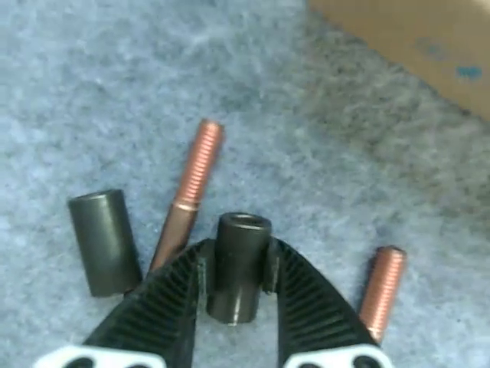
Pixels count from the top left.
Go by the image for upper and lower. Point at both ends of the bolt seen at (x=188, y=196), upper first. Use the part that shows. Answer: (x=215, y=121) and (x=160, y=273)
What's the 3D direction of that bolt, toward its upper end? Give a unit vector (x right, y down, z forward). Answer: [0.35, -0.93, -0.11]
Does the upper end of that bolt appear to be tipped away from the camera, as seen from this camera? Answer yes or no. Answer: No
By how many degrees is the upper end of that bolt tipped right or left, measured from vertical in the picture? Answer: 20 degrees right
